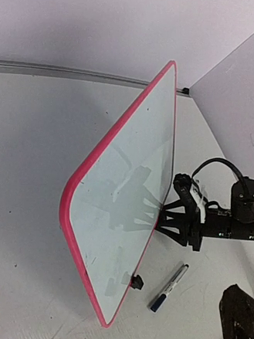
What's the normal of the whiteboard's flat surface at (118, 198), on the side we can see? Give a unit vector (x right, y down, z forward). (0.93, 0.19, -0.32)
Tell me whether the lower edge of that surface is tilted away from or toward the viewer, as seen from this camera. away from the viewer
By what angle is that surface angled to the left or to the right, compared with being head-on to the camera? 71 degrees to the right
